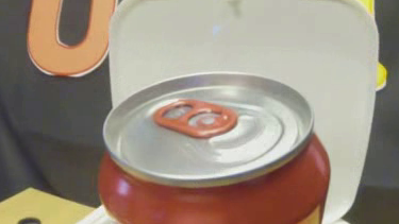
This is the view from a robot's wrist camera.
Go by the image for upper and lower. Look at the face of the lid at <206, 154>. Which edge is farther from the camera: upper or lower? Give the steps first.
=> Normal (right, down, forward): x=-0.12, y=-0.80, z=-0.59
Result: The upper edge.
